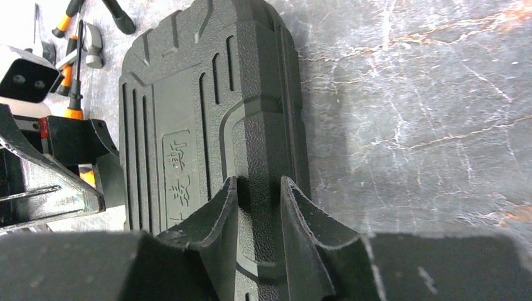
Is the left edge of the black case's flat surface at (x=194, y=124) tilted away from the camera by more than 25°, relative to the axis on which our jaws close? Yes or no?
Yes

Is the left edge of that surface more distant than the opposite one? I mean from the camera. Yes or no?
Yes

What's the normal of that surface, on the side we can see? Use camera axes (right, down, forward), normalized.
(-0.56, -0.02, -0.83)

